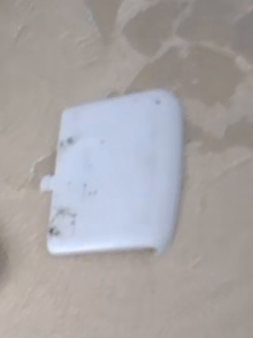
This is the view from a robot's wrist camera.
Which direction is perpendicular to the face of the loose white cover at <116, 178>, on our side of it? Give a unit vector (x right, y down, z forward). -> x=0.05, y=-0.58, z=-0.82
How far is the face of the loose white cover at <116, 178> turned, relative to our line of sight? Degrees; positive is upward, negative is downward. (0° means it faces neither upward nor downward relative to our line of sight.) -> 35
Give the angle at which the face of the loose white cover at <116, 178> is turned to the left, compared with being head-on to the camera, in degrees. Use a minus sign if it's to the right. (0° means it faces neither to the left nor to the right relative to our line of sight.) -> -3
